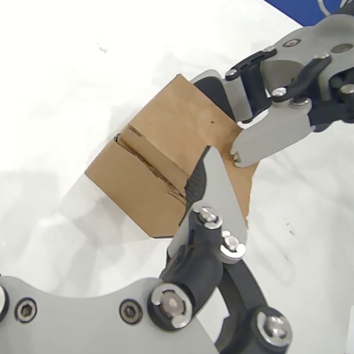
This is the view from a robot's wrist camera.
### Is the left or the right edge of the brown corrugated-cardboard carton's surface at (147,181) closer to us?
The right edge

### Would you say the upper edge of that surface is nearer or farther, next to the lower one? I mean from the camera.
Nearer

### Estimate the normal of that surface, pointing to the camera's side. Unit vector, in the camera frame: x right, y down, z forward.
(-0.40, 0.65, -0.65)

